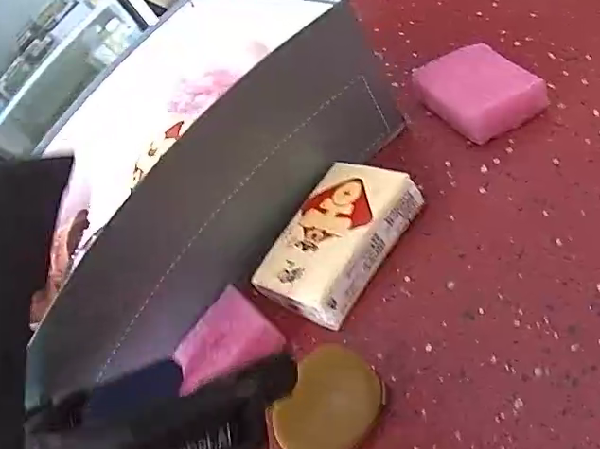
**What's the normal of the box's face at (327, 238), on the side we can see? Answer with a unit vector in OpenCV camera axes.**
x=-0.55, y=-0.56, z=-0.62

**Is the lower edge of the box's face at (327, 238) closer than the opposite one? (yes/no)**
yes

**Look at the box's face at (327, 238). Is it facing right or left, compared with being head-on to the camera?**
left

